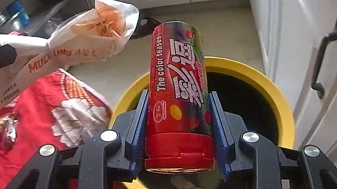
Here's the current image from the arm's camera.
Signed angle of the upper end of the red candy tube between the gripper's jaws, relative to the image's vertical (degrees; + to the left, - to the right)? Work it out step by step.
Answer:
Ends: upper column 176, row 22; lower column 180, row 173
Result: 1
